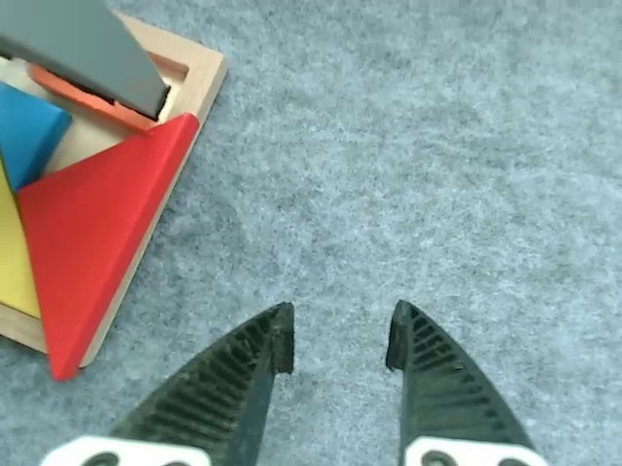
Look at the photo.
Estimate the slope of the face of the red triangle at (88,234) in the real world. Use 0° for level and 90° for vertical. 16 degrees.
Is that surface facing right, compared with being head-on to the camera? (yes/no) No.
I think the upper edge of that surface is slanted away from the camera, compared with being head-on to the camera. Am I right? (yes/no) Yes.
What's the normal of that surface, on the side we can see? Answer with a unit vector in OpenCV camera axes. (-0.29, -0.20, -0.94)
